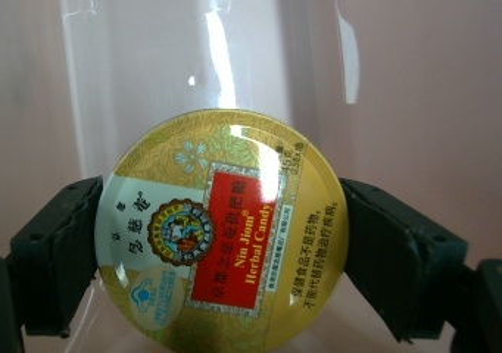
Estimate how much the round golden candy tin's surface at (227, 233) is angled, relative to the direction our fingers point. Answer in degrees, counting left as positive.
0
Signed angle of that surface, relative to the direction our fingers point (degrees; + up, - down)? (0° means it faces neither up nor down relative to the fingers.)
12
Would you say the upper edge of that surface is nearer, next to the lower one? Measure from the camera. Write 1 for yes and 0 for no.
1
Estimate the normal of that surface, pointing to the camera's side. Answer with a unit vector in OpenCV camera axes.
(0.20, 0.11, -0.97)
